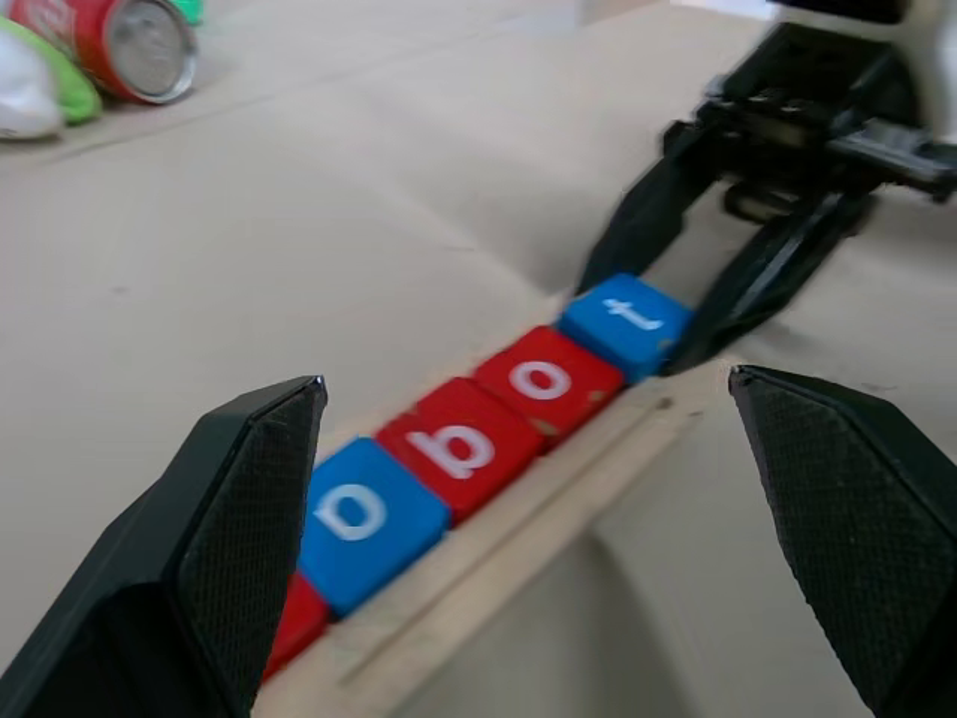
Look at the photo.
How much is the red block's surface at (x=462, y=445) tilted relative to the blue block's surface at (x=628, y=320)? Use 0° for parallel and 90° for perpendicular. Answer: 7°
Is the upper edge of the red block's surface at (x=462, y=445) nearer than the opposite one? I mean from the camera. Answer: no
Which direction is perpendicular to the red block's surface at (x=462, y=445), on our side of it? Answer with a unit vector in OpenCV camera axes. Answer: [0.06, -0.72, -0.69]
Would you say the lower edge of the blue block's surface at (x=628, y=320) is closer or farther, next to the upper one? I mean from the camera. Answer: closer
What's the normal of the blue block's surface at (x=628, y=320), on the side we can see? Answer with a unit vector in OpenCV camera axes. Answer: [-0.01, -0.65, -0.76]
